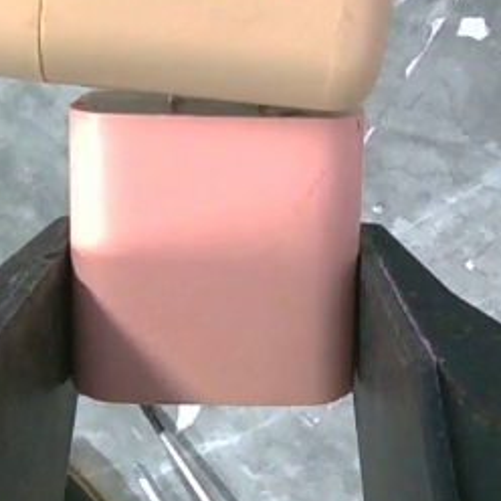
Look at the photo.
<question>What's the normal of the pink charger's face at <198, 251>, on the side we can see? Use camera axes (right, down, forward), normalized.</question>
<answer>[-0.01, 0.27, -0.96]</answer>
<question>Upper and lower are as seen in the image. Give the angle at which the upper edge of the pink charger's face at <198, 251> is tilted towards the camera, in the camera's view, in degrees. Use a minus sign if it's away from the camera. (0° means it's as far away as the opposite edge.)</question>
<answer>16</answer>
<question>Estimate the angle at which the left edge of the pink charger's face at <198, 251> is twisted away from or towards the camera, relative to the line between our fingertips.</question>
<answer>0°</answer>
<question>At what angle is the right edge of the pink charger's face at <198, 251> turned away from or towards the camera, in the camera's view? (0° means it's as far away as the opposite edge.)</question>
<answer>towards the camera by 4°</answer>
